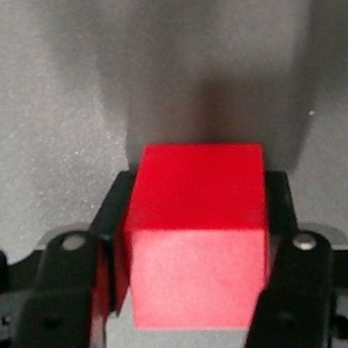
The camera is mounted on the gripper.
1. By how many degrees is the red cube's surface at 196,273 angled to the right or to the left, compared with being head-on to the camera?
to the left by 2°
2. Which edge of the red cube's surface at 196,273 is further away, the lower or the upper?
the lower edge
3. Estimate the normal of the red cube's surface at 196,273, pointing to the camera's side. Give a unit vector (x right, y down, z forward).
[-0.07, 0.53, -0.85]
